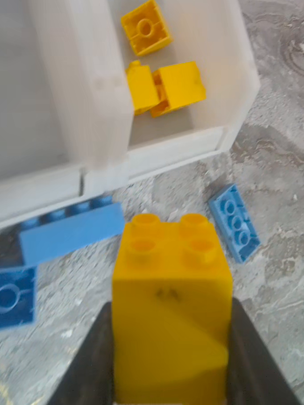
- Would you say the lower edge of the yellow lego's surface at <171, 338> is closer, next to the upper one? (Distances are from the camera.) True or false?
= False
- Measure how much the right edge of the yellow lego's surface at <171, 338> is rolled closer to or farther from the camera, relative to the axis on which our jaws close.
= Farther by 1 deg
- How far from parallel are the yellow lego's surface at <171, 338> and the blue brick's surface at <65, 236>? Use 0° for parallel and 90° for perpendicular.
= 30 deg
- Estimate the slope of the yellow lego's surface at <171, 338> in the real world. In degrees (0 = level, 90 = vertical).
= 31 deg
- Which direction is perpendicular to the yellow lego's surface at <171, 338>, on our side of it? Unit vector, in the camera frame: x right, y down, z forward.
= x=-0.03, y=0.18, z=-0.98
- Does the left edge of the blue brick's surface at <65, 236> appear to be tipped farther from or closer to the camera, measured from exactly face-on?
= Closer
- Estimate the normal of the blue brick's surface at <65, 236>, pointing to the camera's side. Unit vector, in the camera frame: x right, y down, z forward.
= x=0.46, y=0.03, z=-0.89
